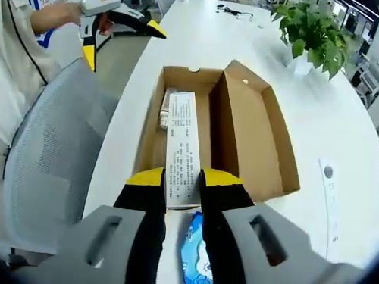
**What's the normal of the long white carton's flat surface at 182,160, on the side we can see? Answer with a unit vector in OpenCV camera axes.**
[0.03, -0.51, -0.86]

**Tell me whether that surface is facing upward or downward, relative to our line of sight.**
upward

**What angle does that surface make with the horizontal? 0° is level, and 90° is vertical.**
3°

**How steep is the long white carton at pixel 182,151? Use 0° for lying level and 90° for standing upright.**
3°

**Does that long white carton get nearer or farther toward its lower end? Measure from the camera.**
nearer

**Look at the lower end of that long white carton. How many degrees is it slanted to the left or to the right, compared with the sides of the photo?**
1° to the left

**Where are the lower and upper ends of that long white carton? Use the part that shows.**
181,209 and 183,91

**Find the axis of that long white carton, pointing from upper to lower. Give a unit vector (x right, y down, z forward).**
[0.01, 0.86, -0.50]

